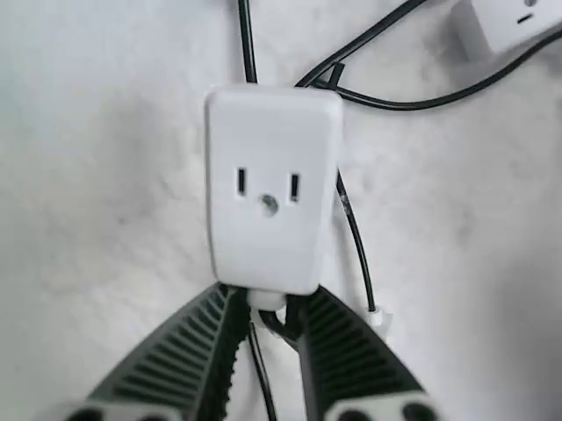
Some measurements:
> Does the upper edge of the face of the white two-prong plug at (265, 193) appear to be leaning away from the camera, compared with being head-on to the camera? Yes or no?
No.
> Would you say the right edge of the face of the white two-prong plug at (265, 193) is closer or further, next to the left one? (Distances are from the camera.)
Closer.
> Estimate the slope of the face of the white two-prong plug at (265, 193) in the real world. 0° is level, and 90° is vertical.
14 degrees.
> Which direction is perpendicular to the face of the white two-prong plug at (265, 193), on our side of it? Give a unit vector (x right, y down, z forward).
x=-0.17, y=0.43, z=-0.89
